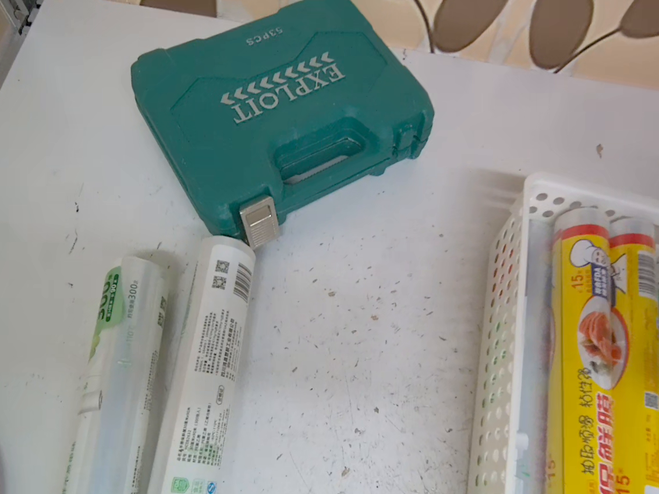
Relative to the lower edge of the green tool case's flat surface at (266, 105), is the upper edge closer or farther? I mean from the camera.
Farther
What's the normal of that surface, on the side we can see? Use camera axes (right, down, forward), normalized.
[0.07, -0.53, -0.84]
